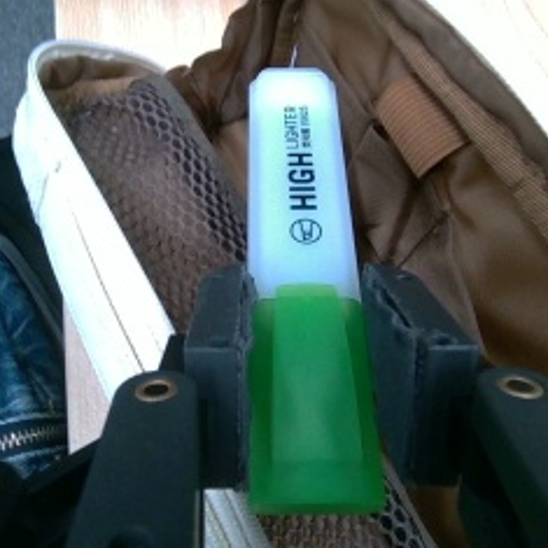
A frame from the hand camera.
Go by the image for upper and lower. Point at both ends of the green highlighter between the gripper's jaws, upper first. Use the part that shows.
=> <301, 66> and <309, 512>
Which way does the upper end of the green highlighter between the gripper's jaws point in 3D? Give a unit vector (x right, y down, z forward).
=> x=0.02, y=-0.85, z=0.52
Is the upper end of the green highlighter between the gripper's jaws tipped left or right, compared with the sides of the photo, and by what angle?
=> 1 deg left.
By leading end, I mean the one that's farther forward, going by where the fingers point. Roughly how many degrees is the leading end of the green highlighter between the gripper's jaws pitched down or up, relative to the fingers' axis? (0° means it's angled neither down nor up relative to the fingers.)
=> 40 deg up.
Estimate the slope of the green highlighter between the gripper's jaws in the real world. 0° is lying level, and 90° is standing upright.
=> 15 deg.
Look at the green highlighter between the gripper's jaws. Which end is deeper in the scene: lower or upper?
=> The upper end.
